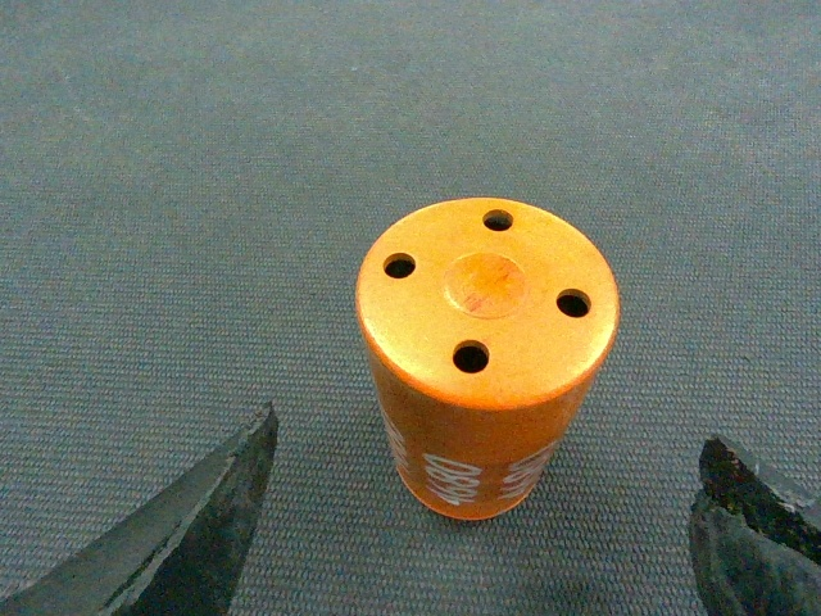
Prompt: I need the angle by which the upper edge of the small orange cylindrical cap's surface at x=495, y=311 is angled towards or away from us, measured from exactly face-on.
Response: Away from us by 35 degrees

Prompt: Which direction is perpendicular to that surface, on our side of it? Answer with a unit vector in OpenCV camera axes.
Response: (-0.04, -0.58, -0.81)

